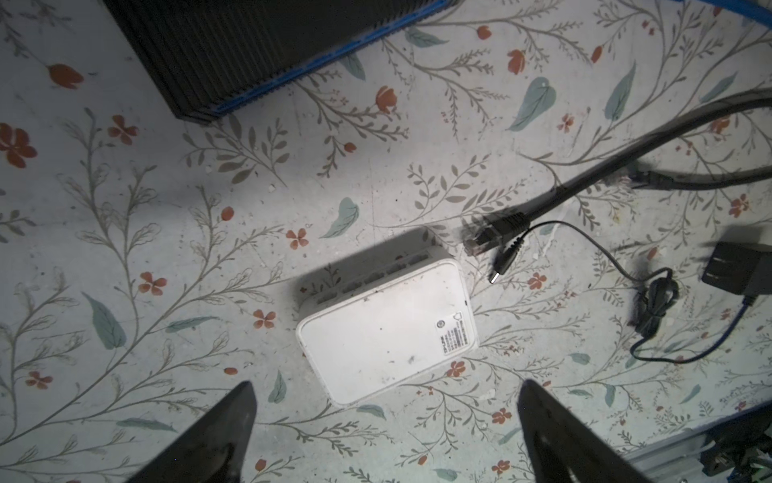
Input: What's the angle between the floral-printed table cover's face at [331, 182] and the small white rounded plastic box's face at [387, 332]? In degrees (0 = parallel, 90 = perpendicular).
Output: 0 degrees.
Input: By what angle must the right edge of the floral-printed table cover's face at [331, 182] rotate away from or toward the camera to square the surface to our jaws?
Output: Turn it 10 degrees toward the camera.
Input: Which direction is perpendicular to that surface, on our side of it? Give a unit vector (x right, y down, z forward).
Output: [0.18, 0.32, -0.93]
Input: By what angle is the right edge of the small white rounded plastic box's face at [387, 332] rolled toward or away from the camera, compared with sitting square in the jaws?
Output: 10 degrees away from the camera.
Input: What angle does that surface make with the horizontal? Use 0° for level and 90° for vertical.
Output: 0 degrees.
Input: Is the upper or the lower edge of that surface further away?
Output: The lower edge.
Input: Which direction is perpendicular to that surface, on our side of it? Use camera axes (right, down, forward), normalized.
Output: [0.19, 0.31, -0.93]
